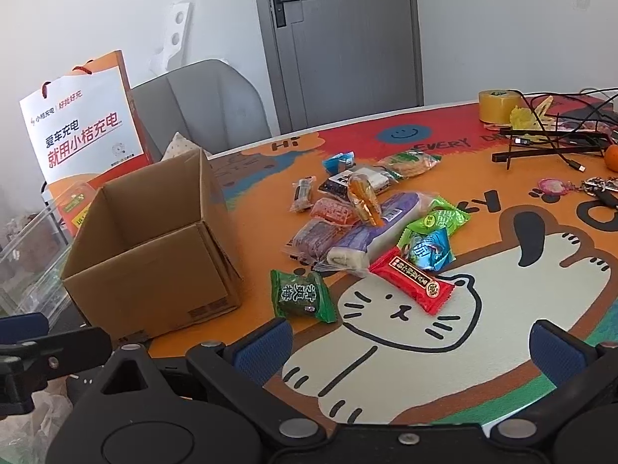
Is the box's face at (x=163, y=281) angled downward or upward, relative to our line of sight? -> down
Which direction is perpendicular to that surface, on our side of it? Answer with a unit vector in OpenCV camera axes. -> (0.26, 0.50, -0.83)
